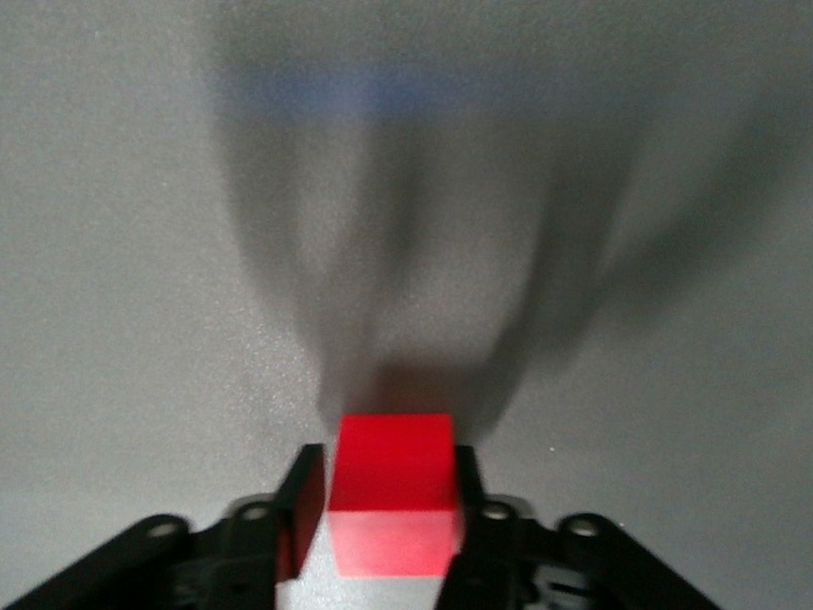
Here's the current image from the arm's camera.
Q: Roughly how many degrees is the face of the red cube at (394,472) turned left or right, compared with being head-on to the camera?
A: left by 3°
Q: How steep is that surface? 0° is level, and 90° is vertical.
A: 87°
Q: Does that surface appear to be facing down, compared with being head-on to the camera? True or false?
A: false
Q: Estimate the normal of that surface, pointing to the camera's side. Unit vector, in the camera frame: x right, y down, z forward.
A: [-0.03, -0.81, -0.59]
